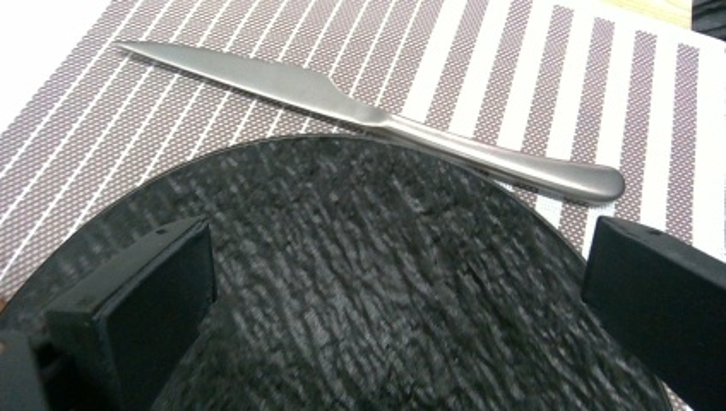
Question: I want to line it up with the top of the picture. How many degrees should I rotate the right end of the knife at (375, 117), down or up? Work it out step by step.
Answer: Ends: right (617, 202); left (117, 29)
Result: Turn it 19° up

